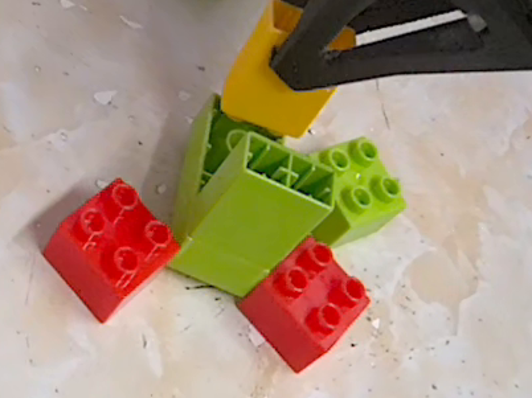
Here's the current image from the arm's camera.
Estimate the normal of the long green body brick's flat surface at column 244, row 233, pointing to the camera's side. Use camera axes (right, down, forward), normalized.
[0.00, 0.71, -0.71]
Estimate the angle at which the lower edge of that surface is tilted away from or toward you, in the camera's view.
47° away
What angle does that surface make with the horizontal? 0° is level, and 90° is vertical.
83°
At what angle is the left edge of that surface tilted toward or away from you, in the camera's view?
2° away
